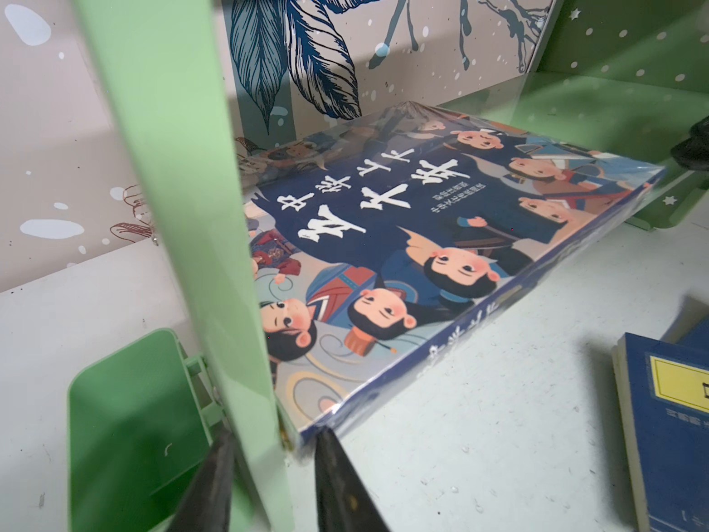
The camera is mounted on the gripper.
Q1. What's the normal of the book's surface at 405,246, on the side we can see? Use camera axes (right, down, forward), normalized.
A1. x=0.08, y=-0.73, z=-0.68

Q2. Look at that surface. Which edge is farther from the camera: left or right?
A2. The right edge

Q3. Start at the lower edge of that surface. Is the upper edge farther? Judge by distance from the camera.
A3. Yes

